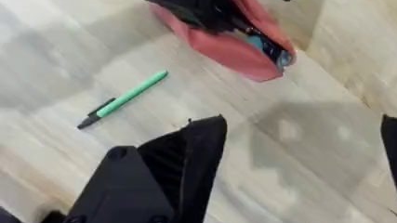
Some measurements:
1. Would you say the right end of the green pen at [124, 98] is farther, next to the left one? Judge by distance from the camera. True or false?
false
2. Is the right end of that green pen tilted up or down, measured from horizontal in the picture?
up
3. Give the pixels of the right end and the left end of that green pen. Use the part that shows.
[167, 71] and [77, 127]
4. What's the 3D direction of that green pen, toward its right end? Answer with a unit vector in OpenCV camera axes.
x=0.82, y=-0.55, z=-0.16
